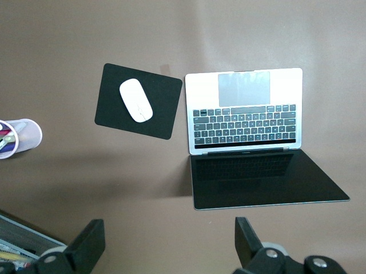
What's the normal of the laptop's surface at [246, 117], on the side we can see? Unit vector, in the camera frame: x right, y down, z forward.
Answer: [0.00, 0.14, -0.99]
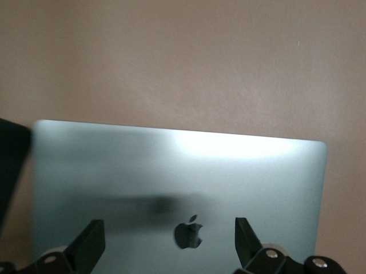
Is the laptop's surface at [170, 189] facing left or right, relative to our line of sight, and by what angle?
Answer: 4° right
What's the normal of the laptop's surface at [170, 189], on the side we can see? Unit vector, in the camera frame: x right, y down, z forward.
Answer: [0.13, 0.06, -0.99]
